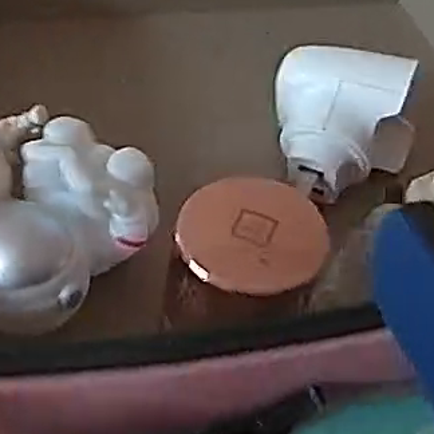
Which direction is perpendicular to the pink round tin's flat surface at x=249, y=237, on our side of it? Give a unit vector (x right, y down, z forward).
(0.12, -0.64, -0.76)

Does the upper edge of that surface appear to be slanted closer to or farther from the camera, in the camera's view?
Farther from the camera

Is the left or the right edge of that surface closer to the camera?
The left edge

